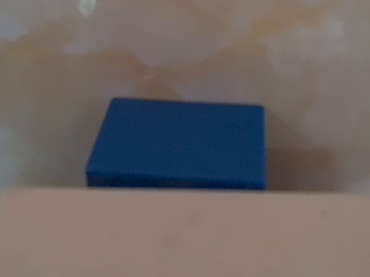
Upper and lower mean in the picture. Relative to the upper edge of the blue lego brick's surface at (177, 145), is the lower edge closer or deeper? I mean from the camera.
closer
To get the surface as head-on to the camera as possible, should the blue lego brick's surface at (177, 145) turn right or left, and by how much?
turn it 1 degree right
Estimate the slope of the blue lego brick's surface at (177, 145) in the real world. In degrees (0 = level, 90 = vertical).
88 degrees
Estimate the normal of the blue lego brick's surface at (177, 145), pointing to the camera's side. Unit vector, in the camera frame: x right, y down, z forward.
x=0.00, y=-0.74, z=-0.67
